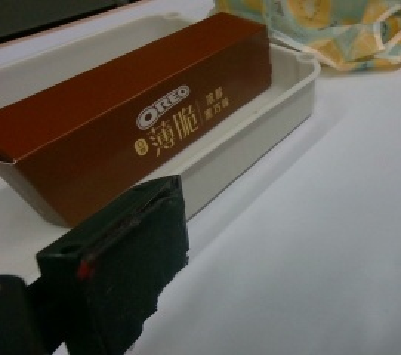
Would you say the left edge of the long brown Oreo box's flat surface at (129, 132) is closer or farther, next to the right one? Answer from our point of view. Closer.
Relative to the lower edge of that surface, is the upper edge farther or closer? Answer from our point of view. Closer.
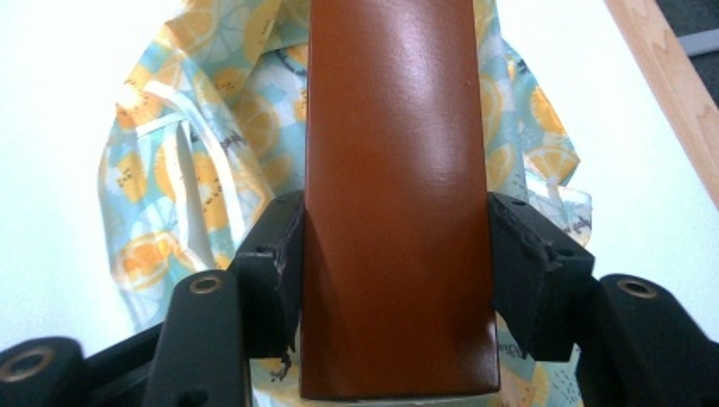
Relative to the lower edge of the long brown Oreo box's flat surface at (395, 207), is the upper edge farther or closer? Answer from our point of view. Farther.
